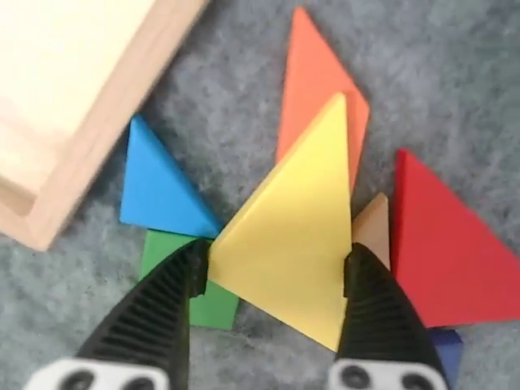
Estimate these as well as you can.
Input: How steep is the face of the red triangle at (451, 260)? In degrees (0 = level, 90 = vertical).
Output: 1 degree
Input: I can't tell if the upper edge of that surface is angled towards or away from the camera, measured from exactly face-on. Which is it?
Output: Towards
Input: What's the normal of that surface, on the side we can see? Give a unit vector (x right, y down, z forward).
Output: x=0.04, y=0.37, z=-0.93
